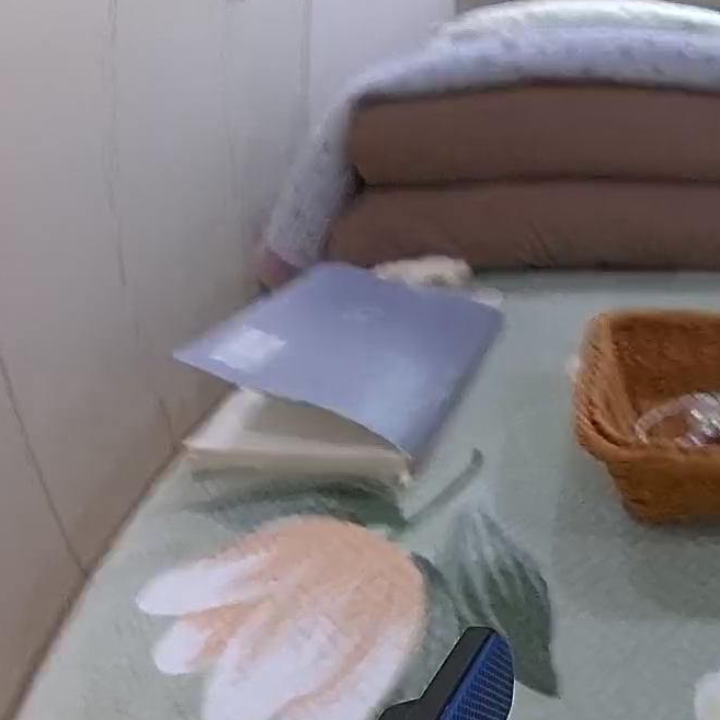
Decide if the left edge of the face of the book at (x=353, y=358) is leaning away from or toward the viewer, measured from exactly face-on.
Toward the viewer
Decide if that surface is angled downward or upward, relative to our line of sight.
Upward
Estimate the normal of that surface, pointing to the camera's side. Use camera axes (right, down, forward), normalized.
(0.16, -0.88, -0.45)
